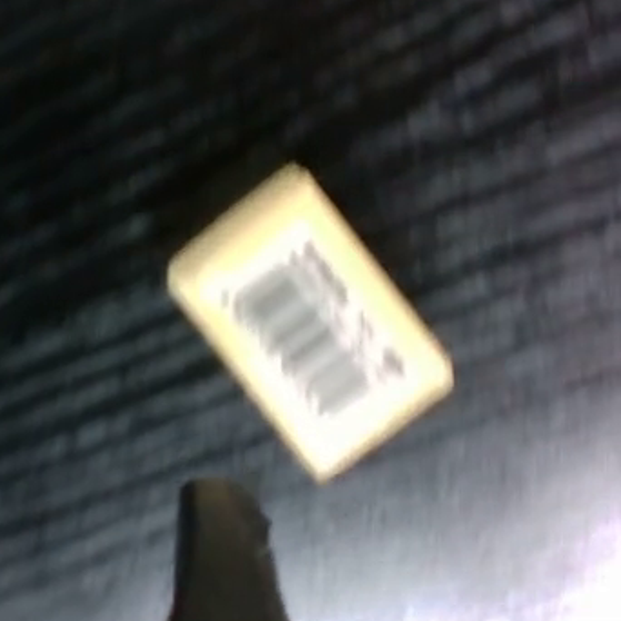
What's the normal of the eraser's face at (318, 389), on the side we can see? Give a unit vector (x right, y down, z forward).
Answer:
x=0.25, y=0.13, z=-0.96
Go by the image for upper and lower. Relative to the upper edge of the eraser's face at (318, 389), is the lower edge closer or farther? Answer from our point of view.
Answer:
farther
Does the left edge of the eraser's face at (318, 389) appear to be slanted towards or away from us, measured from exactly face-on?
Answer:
towards
